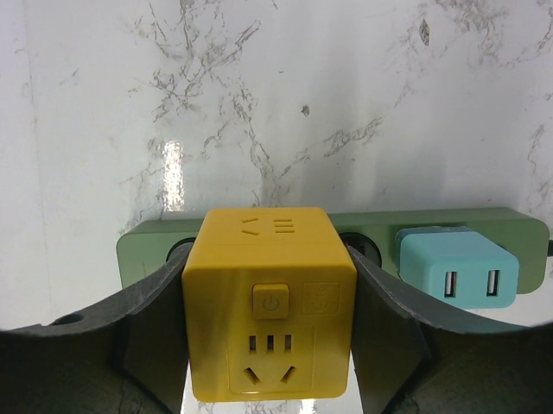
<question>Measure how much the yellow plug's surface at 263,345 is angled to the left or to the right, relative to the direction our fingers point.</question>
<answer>3 deg right</answer>
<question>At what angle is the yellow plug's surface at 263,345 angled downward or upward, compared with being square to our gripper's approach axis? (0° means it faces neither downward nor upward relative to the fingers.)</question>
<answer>37 deg up</answer>
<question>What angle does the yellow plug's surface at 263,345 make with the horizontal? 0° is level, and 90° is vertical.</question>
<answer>6 deg</answer>
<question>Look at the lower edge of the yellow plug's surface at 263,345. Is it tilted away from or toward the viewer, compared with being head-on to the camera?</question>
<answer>away</answer>
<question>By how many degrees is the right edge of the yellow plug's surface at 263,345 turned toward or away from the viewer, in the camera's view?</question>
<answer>2 deg away</answer>
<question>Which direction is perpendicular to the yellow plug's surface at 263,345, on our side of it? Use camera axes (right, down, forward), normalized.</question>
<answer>(0.05, 0.21, -0.98)</answer>
